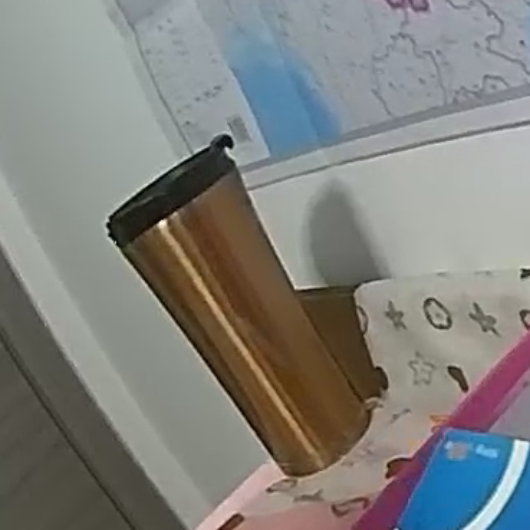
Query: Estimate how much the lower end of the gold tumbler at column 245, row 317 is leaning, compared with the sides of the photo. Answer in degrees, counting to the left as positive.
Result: -31
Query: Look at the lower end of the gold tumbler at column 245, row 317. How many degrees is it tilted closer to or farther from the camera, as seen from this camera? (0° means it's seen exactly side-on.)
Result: Farther from the camera by 16°.
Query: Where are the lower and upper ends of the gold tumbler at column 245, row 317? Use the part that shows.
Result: column 336, row 459 and column 162, row 171
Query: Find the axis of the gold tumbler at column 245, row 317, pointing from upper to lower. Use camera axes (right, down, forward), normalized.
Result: x=0.50, y=0.83, z=0.24
